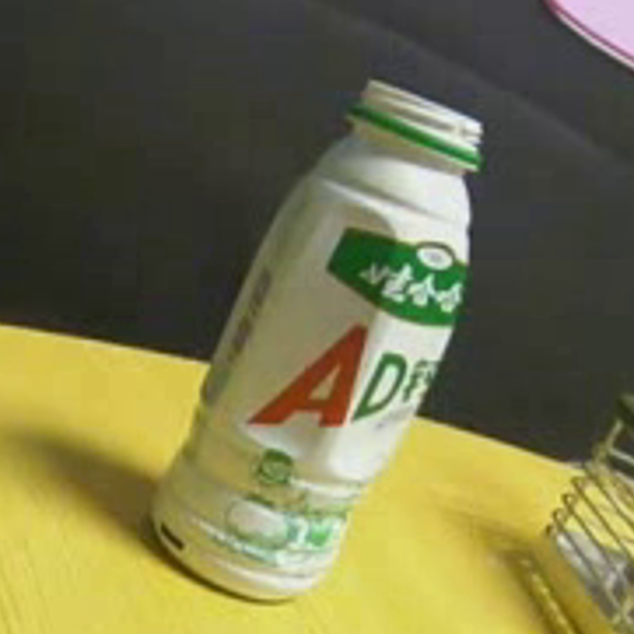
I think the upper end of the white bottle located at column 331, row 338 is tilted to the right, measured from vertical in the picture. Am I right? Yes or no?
yes
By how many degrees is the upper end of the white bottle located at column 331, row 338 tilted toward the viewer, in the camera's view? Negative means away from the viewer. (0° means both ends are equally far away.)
10
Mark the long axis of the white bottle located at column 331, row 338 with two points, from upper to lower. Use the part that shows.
column 421, row 96 and column 216, row 582
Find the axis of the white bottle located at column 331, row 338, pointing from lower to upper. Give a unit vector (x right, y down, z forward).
(0.38, -0.91, -0.15)
